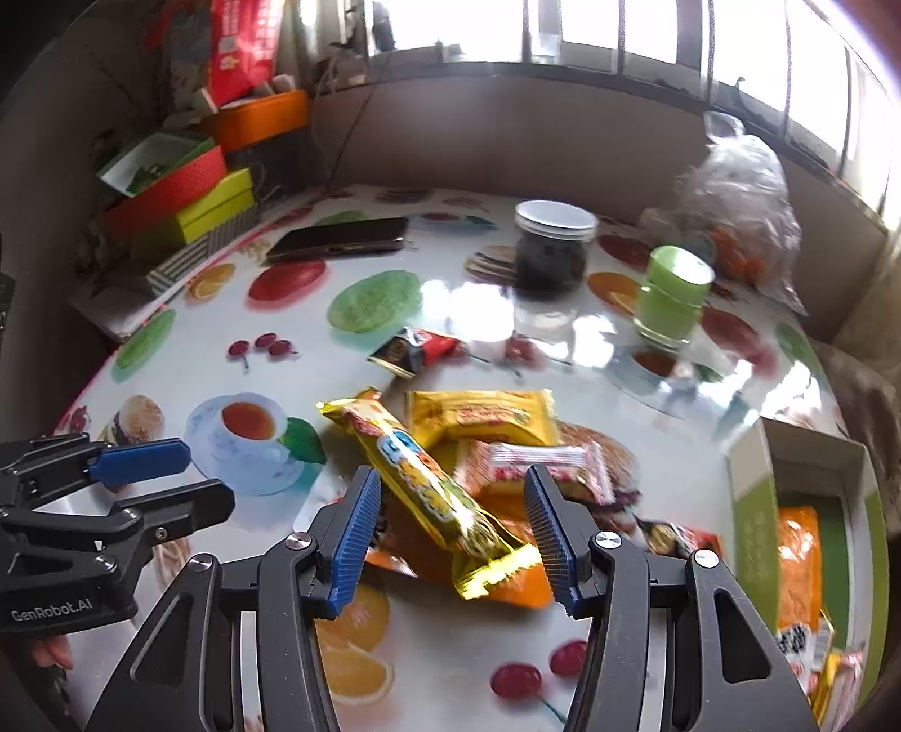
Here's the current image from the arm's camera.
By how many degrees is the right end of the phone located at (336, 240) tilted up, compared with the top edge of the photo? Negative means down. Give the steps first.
Ends: right (409, 234); left (264, 252)
Result: 7
